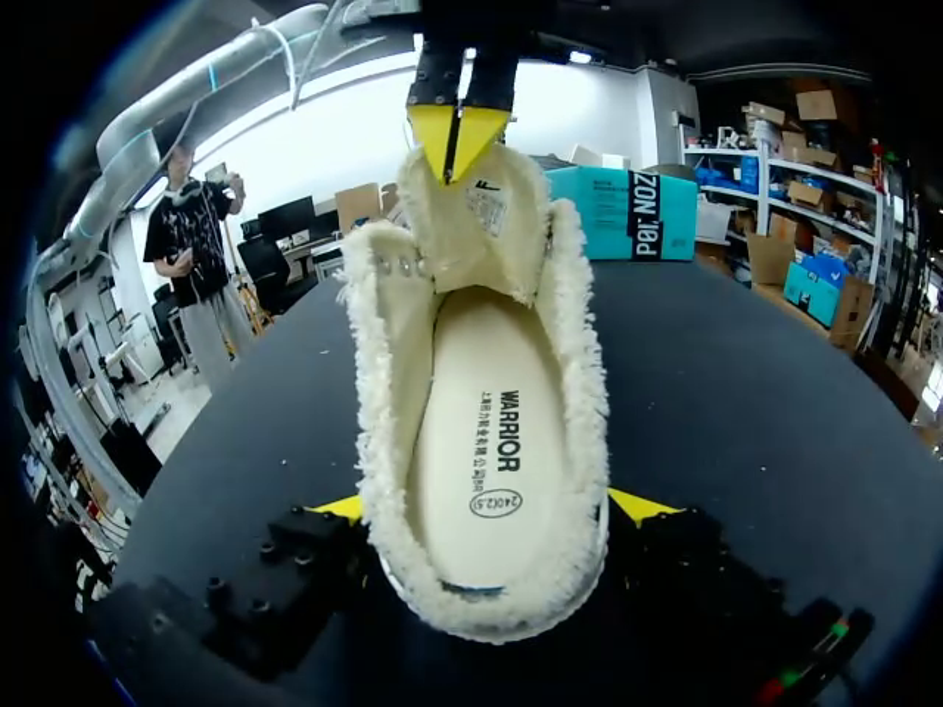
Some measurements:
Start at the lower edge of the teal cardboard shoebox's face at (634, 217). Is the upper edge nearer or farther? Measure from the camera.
Nearer.

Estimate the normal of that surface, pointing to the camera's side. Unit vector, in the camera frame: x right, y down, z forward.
[0.05, 0.51, -0.86]

